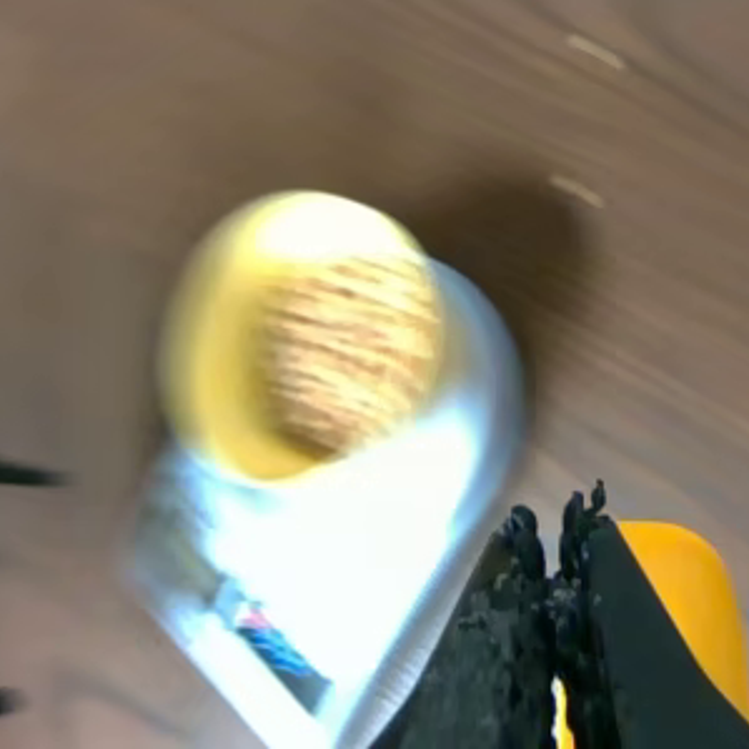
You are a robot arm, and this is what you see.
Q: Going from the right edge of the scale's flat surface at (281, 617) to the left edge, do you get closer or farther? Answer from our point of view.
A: Farther
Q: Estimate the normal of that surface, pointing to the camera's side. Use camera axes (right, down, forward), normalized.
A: (-0.60, -0.04, -0.80)
